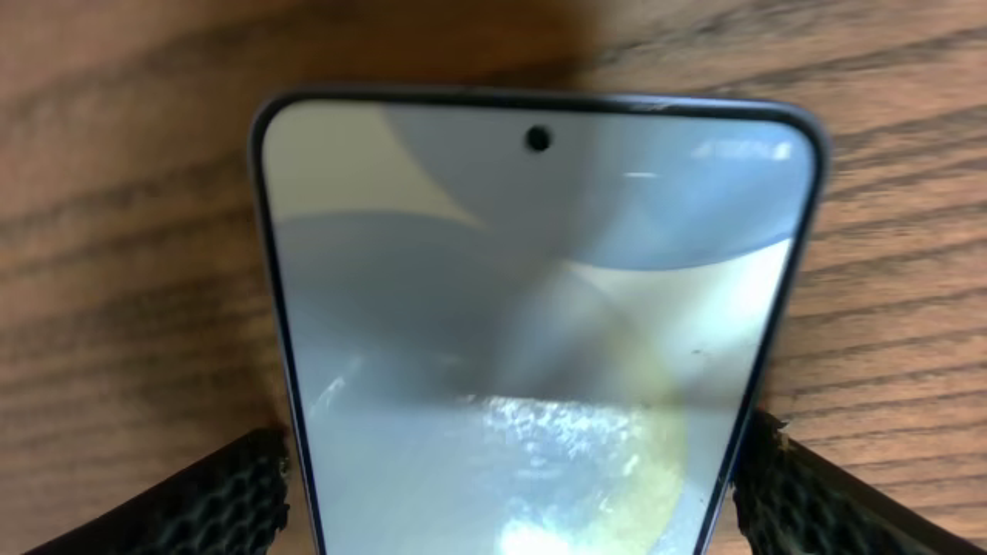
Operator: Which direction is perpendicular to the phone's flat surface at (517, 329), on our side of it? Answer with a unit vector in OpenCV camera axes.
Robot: (-0.01, 0.39, -0.92)
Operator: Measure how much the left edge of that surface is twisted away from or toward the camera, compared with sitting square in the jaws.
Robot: 0°
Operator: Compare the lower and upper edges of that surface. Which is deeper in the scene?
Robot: lower
